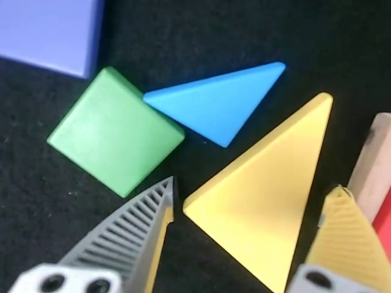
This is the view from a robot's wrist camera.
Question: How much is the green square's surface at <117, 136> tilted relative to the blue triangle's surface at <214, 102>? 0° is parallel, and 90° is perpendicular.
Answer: 0 deg

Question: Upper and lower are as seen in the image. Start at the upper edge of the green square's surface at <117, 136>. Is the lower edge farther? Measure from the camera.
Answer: yes

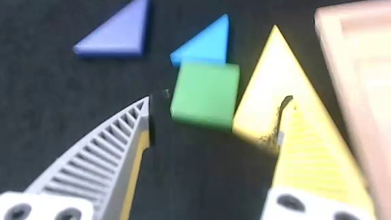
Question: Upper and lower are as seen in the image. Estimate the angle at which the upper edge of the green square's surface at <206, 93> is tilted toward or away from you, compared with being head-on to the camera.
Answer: 20 deg away

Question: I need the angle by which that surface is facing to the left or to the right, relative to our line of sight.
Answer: 3 deg left

